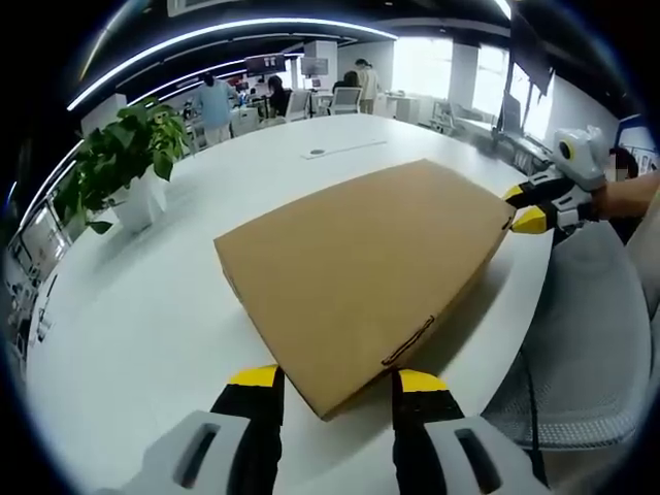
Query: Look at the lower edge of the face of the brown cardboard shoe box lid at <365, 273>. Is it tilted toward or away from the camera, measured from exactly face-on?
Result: Toward the camera
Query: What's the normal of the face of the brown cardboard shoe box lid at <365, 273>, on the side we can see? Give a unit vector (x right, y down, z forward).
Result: x=-0.04, y=-0.73, z=-0.68
